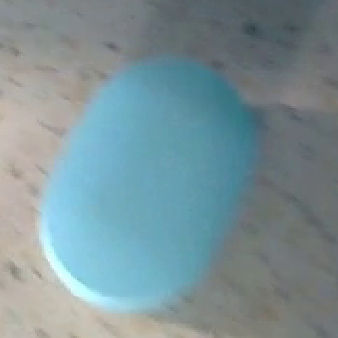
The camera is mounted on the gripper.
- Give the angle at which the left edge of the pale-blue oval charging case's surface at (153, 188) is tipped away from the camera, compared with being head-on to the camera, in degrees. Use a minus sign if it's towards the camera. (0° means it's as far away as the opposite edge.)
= -5
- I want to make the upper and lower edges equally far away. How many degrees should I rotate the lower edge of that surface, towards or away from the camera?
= Turn it away from the camera by 18°
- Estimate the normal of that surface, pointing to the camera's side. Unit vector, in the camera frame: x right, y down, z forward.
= x=0.10, y=-0.33, z=-0.94
